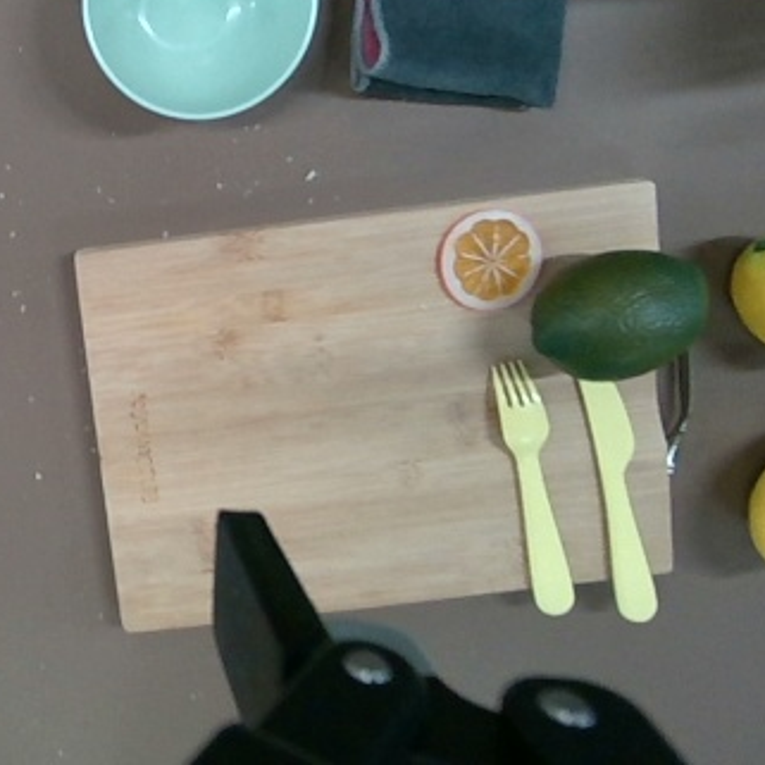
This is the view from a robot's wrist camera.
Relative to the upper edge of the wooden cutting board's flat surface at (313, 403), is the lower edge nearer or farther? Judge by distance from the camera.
farther

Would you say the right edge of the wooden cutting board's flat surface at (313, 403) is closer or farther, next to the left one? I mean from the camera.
farther

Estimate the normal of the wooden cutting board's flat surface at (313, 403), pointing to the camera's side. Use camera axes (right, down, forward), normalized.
[0.32, 0.32, -0.89]

